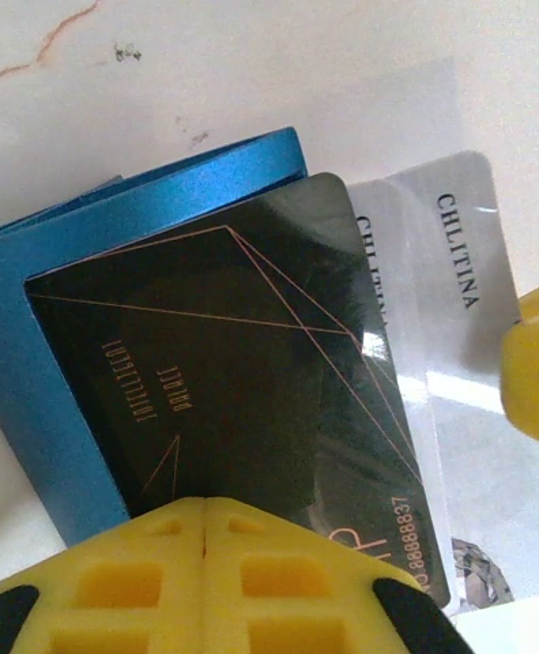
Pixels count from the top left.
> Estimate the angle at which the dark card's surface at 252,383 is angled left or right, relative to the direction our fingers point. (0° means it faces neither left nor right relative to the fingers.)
5 deg right
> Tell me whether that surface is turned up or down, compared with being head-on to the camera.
Down
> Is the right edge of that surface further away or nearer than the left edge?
Further away
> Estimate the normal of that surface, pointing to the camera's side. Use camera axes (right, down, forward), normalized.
(0.20, 0.31, -0.93)
